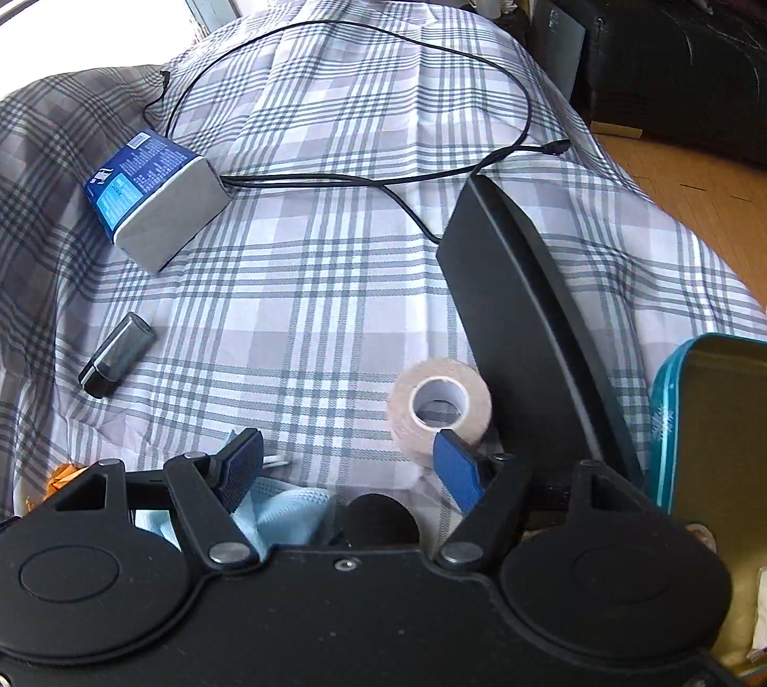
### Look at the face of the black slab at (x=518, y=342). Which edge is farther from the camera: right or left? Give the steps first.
Normal (right, down, forward): [-0.95, 0.13, -0.27]
Result: Left

